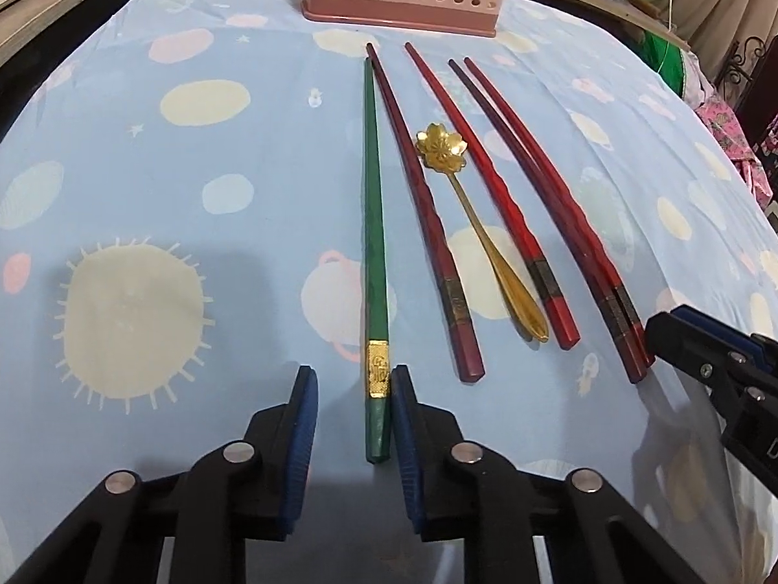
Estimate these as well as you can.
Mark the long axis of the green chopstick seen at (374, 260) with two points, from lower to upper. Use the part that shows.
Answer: (377, 463) and (367, 58)
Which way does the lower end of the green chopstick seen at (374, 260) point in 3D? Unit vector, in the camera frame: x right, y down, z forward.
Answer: [0.04, 0.86, -0.51]
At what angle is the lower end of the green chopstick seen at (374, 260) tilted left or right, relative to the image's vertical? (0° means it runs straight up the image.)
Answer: right by 1°
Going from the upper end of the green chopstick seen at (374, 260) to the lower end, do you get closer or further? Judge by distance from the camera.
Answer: closer
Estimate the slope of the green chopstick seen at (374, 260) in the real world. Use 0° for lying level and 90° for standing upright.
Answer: 0°
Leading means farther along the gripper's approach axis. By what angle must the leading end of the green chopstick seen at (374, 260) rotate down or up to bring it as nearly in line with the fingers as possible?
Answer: turn it down by 41°
